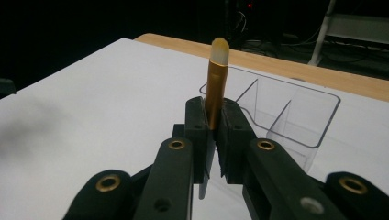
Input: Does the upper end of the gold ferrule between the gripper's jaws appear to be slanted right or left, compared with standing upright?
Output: Right
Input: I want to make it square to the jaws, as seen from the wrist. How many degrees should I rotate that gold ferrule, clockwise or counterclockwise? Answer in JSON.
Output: {"turn": "counterclockwise", "degrees": 3}
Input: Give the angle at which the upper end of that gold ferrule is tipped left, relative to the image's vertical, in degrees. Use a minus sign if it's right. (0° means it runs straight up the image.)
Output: -6
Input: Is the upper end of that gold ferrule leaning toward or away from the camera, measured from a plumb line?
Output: Away
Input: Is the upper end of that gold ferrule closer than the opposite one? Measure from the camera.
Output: Yes
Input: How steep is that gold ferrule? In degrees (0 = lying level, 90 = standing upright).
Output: 68 deg
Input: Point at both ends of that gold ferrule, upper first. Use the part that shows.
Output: (218, 61) and (211, 129)
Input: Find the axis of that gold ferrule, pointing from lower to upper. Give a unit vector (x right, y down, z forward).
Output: x=0.06, y=-0.92, z=-0.40
